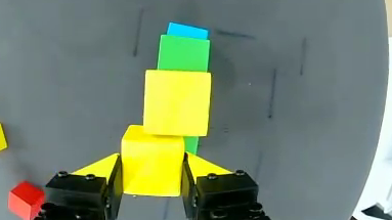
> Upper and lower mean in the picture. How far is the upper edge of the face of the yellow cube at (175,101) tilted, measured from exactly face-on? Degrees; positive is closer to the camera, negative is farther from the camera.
7
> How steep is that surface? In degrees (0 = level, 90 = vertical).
1°
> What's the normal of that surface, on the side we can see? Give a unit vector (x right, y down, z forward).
(0.10, 0.16, -0.98)
